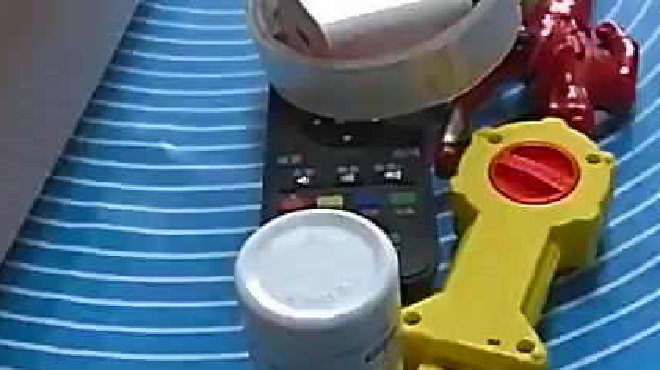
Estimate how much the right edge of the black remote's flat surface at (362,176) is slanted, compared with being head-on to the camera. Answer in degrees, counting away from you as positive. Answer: -6
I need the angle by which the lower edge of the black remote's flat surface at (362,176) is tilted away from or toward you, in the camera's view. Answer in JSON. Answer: {"direction": "toward", "degrees": 50}
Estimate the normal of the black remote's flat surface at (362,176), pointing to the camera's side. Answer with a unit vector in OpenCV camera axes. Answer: [-0.08, -0.76, -0.65]
